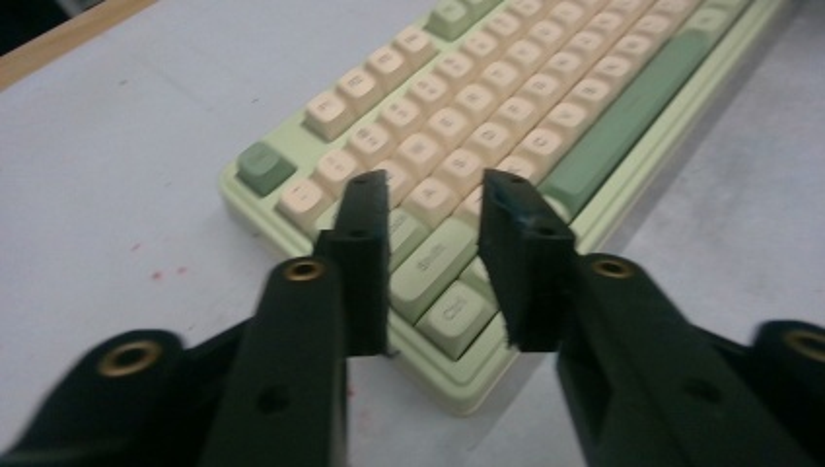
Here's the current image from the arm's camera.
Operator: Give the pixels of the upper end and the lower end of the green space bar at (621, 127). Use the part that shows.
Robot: (702, 34) and (556, 203)
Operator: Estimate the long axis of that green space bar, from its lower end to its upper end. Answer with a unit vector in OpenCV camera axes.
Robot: (0.67, -0.67, 0.32)
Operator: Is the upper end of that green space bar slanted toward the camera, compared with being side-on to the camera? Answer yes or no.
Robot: no
